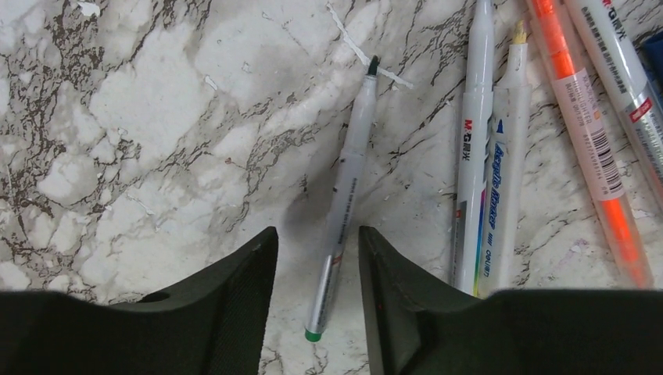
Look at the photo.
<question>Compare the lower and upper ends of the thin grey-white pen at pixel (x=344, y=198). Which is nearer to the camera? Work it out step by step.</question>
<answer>Ends: upper (x=372, y=55); lower (x=315, y=342)
Axis, lower to upper (right, down, forward): [0.16, -0.92, -0.36]
Result: the upper end</answer>
